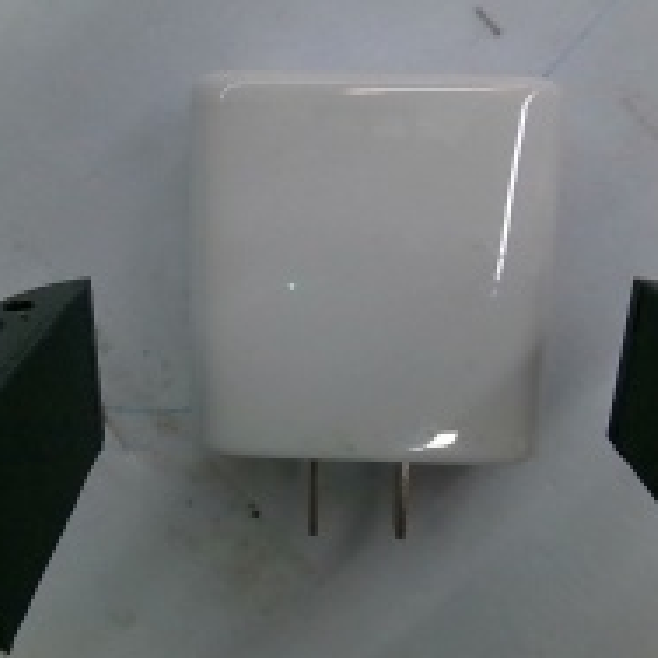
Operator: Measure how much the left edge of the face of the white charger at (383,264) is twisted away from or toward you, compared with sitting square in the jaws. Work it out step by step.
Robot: Normal (right, down, forward): (0.00, 0.15, -0.99)
Line between the fingertips: (1.00, 0.00, 0.05)
Result: 3 degrees away
